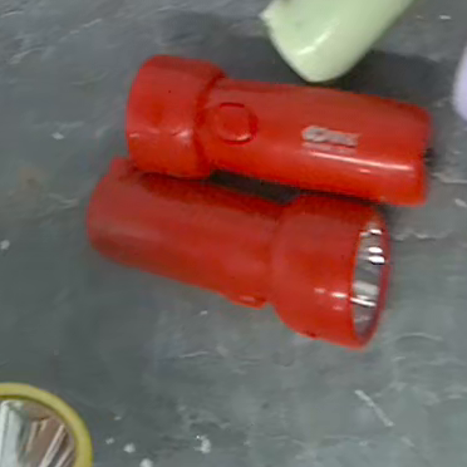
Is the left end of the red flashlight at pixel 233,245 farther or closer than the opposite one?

Farther.

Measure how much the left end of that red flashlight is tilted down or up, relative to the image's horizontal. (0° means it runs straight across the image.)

Up by 16°.

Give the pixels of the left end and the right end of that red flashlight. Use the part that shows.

88,202 and 386,289

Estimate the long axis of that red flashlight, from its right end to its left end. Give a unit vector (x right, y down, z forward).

x=-0.85, y=-0.20, z=0.48

